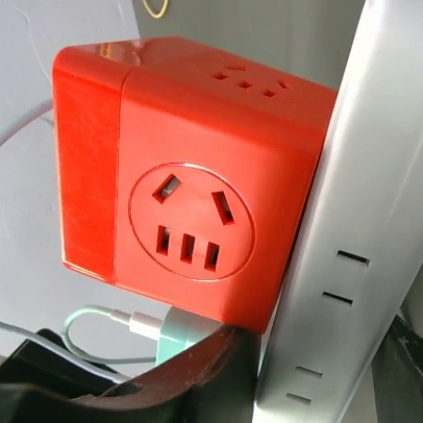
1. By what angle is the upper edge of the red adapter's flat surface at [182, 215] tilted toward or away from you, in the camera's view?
29 degrees toward me
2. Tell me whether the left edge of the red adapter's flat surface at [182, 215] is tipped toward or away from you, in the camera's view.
away from me
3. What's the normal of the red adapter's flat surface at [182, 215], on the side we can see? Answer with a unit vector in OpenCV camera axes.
(-0.36, 0.43, -0.82)
